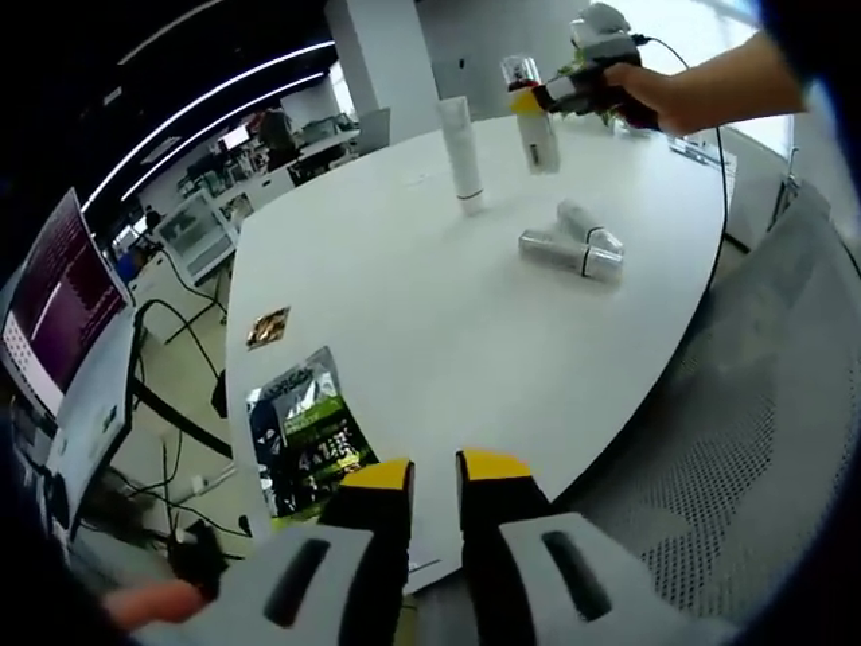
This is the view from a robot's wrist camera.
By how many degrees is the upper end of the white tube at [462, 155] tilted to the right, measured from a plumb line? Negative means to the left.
1

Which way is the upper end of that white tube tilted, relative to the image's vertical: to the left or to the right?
Left.

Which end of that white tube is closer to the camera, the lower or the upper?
Upper.

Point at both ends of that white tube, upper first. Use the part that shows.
[451, 98] and [472, 213]

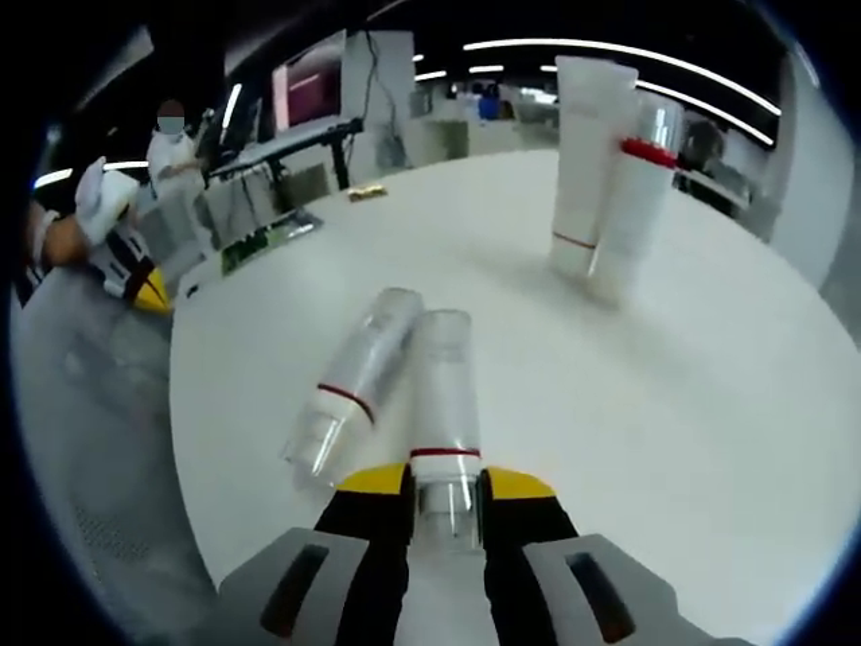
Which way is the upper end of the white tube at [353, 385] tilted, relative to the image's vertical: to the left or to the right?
Right.

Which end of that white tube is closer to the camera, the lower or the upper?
Lower.

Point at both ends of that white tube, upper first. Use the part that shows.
[410, 288] and [303, 484]

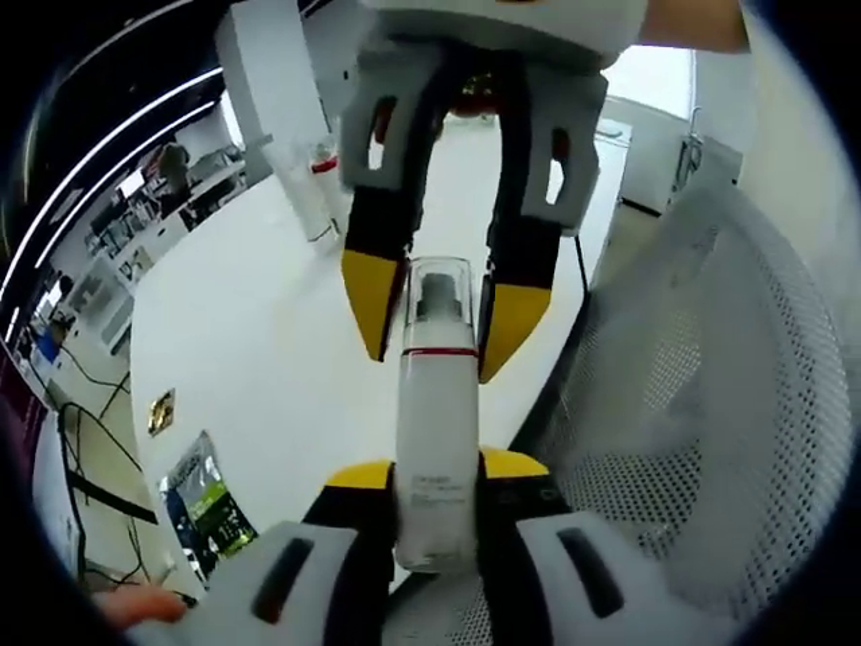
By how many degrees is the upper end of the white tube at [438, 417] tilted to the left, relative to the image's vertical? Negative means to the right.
-2

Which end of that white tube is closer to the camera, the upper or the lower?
Lower.

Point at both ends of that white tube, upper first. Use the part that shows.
[442, 258] and [432, 572]

